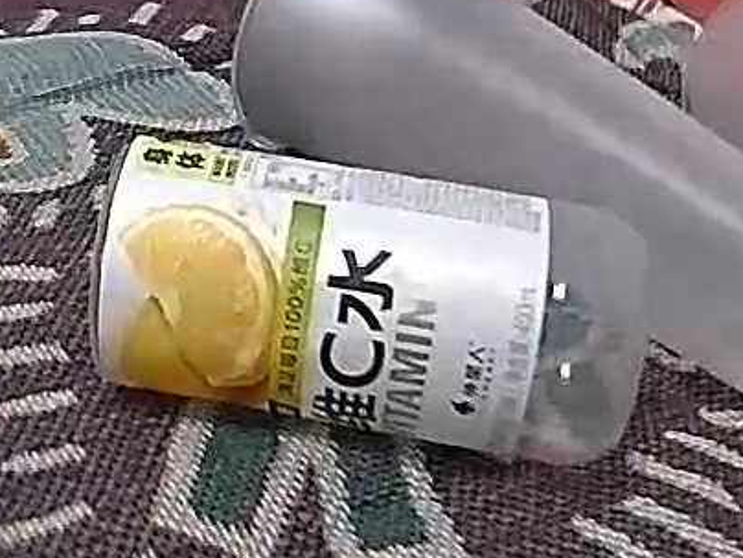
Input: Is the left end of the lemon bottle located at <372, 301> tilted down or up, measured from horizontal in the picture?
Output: Up
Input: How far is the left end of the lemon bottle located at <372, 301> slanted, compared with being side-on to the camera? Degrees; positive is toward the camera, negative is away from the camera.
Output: 1
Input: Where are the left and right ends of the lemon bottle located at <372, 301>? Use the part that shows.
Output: <100, 236> and <641, 372>
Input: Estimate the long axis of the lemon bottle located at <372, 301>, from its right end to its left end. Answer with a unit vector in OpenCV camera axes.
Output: [-0.97, -0.23, -0.02]
